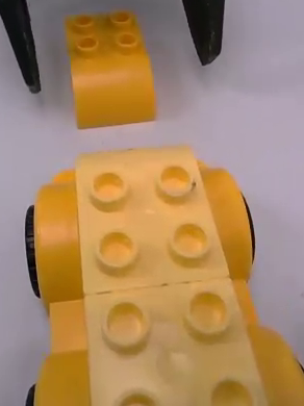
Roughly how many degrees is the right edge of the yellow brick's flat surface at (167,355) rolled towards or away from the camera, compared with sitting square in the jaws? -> away from the camera by 1 degree
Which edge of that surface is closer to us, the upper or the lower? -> the lower edge
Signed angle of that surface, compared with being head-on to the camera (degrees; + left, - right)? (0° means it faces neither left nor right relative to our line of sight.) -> -4
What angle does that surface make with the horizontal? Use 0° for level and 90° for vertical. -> 3 degrees
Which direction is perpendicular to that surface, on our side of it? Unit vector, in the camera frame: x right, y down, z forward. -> (0.04, -0.58, -0.82)
